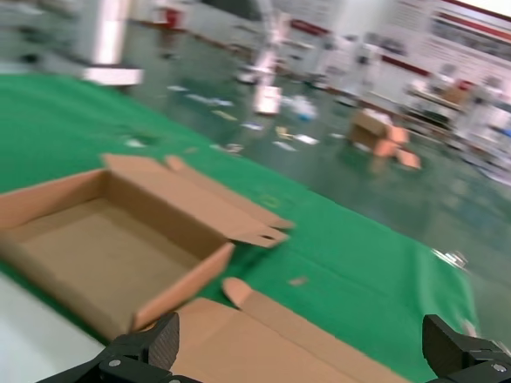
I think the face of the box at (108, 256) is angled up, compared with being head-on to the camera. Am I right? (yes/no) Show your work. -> Normal (right, down, forward): (0.31, -0.85, -0.42)
Result: Yes
